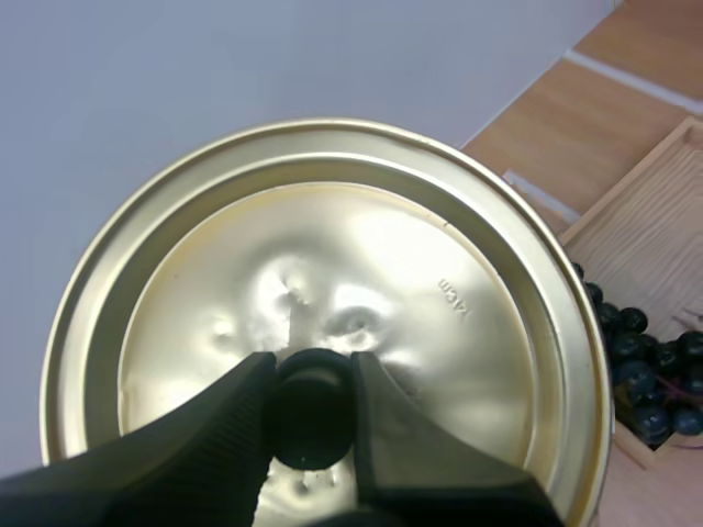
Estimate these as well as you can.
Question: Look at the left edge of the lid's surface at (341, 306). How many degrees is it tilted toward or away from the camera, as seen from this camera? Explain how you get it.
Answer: Normal (right, down, forward): x=-0.09, y=-0.06, z=-0.99
Result: Away by 7 degrees

